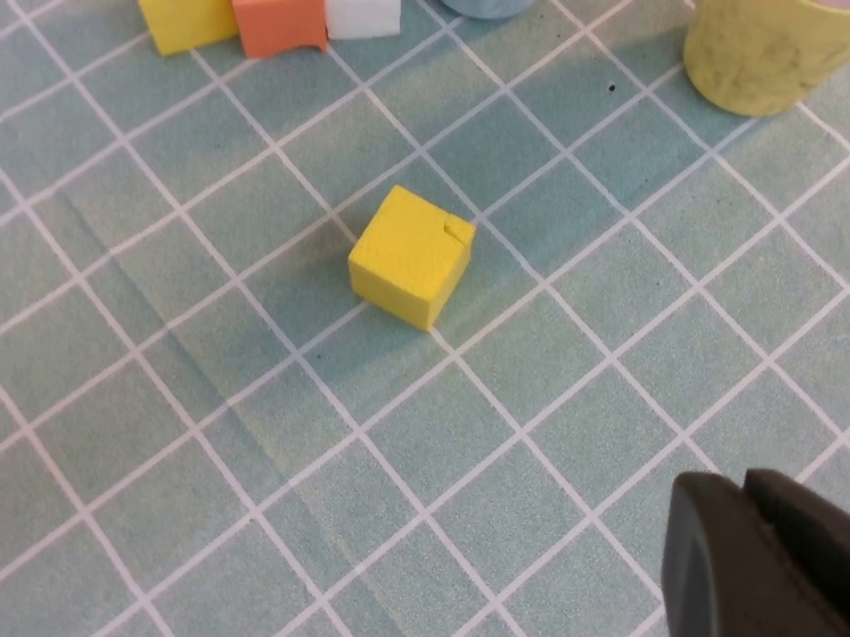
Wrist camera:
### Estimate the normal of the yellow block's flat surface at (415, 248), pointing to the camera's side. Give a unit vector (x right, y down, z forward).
[0.01, -0.30, -0.95]

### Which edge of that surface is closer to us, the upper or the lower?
the lower edge

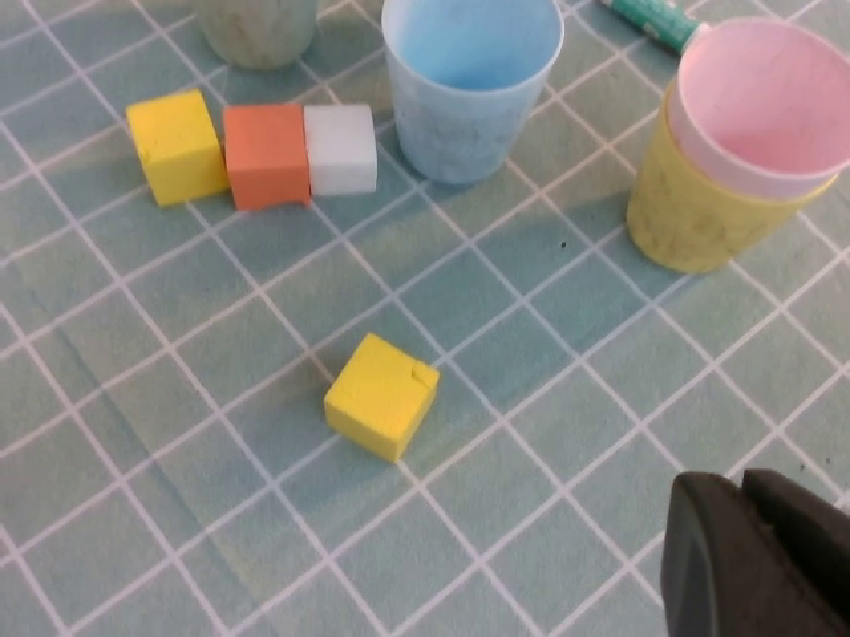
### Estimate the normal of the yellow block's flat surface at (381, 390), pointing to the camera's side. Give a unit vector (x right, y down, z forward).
[0.04, -0.42, -0.90]

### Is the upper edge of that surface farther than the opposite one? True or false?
true

